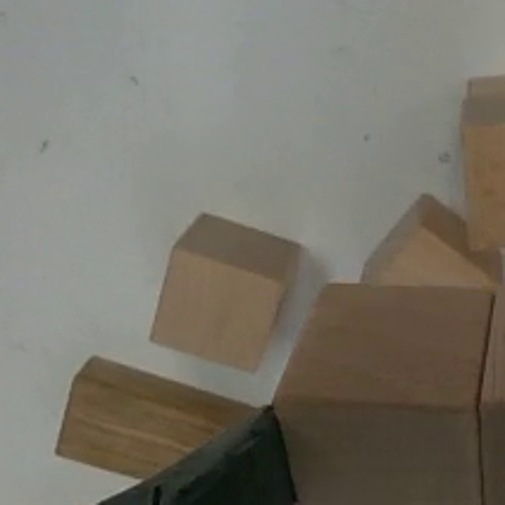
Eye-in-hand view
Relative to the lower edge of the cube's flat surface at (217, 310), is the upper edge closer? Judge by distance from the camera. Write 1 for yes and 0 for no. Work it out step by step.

Normal (right, down, forward): (-0.20, 0.34, -0.92)
Result: 1

